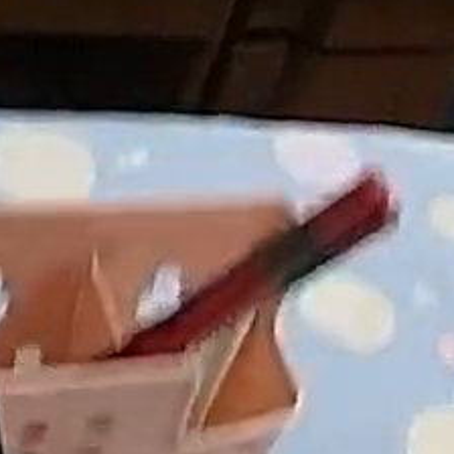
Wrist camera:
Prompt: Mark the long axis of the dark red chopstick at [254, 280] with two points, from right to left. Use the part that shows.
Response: [390, 192] and [116, 365]

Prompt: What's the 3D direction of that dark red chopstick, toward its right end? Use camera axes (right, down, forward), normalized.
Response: x=0.70, y=-0.47, z=-0.53

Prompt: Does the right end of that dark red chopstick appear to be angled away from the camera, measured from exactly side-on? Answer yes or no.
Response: no

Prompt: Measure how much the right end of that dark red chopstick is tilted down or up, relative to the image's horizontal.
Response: 32° up

